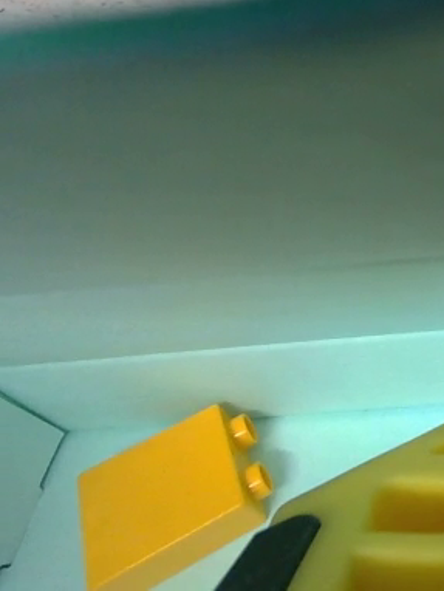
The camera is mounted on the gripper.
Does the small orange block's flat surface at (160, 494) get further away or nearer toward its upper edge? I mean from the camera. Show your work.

Normal (right, down, forward): x=-0.35, y=-0.50, z=-0.79
Result: further away

